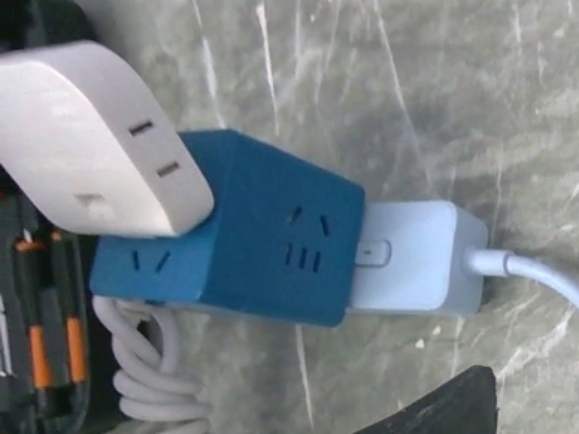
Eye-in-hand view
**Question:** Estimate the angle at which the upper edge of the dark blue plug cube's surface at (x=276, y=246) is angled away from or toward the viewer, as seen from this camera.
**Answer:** 3° toward the viewer.

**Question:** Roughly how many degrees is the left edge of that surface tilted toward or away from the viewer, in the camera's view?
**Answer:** 34° toward the viewer.

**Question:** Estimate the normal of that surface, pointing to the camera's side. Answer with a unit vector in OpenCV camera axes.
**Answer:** x=0.57, y=0.01, z=-0.82

